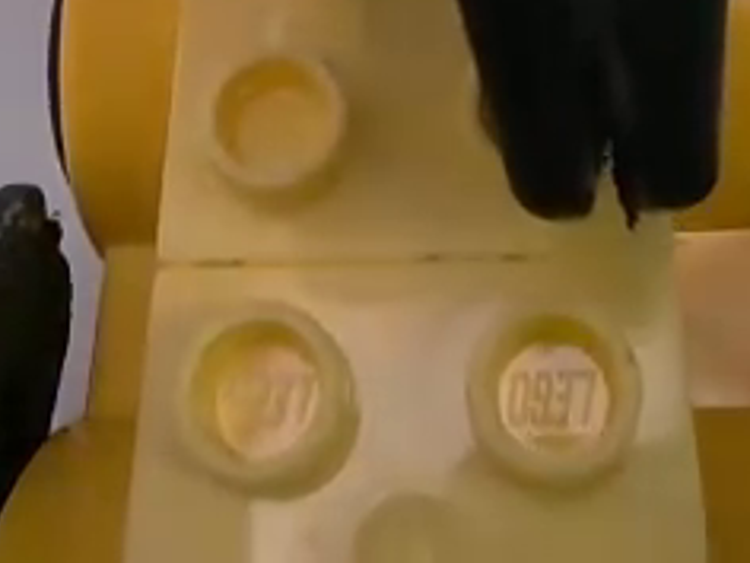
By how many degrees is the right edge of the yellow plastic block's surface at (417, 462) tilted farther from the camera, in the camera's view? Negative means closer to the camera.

-3

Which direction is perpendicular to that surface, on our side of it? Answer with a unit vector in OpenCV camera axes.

(-0.09, -0.13, -0.99)

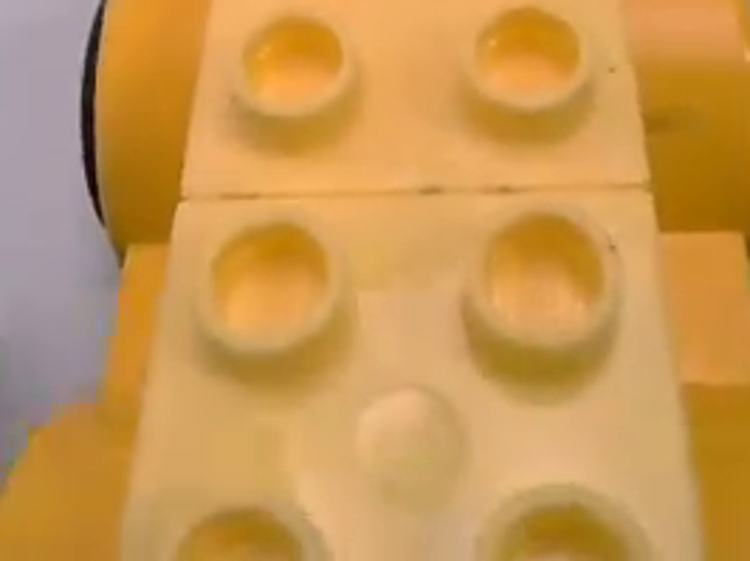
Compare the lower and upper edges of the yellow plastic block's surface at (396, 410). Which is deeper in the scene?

upper

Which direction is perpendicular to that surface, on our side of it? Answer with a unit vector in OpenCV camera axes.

(-0.06, -0.46, -0.89)

